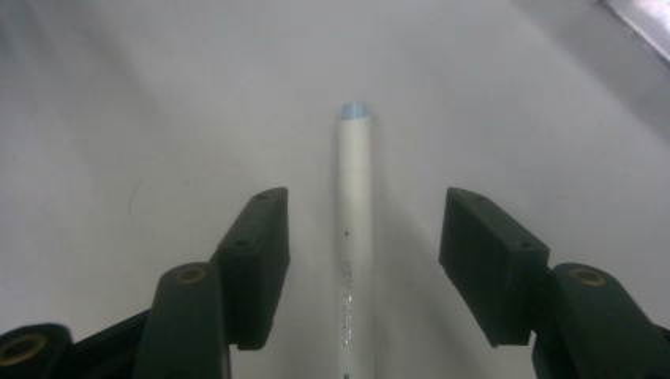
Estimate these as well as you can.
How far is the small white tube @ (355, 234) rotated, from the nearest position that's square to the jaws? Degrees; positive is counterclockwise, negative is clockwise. 1
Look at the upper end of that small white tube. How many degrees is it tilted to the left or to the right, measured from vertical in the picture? left by 1 degree
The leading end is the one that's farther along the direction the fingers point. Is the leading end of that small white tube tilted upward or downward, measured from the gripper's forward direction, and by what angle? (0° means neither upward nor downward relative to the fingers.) up by 64 degrees
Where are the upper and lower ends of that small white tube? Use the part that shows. (353, 103) and (358, 378)
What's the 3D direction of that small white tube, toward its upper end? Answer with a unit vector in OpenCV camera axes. x=-0.01, y=-0.99, z=0.14
